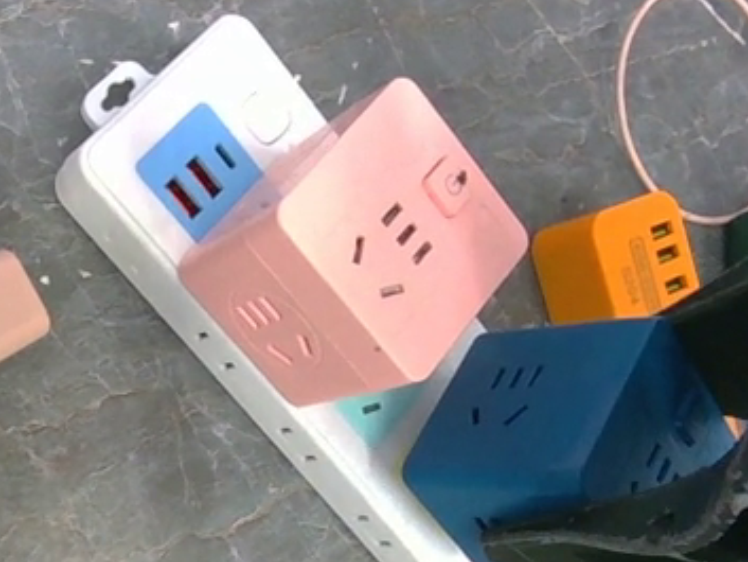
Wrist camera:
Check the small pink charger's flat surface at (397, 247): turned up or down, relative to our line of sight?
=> Up.
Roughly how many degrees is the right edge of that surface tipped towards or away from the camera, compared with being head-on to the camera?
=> 39 deg away from the camera.
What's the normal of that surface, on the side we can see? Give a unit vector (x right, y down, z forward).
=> [0.59, -0.19, -0.78]
